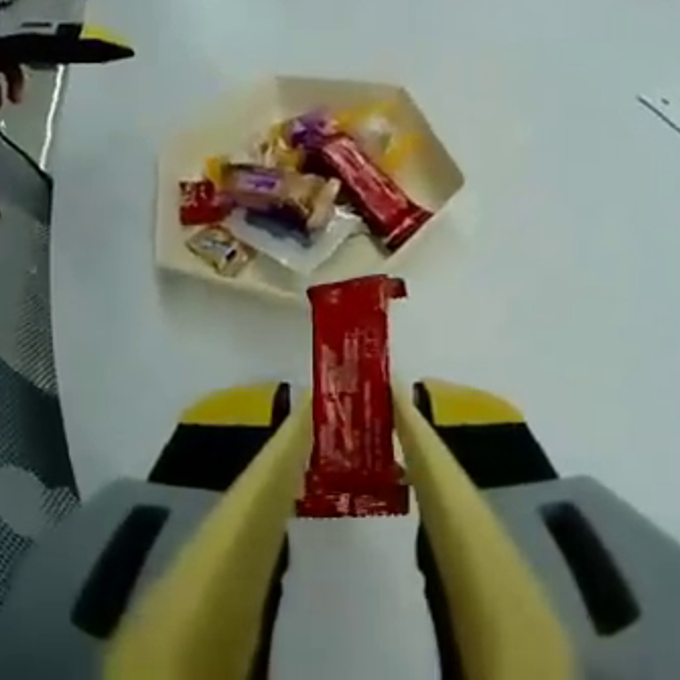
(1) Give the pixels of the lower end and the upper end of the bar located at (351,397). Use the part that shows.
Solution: (356,517) and (346,275)
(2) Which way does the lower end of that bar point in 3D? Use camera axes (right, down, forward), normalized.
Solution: (0.02, 0.95, -0.30)
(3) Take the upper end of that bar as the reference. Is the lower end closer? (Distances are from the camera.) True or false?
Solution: true
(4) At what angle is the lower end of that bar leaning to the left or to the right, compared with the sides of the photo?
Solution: right by 2 degrees
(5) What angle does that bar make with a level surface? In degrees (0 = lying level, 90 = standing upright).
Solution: 5 degrees
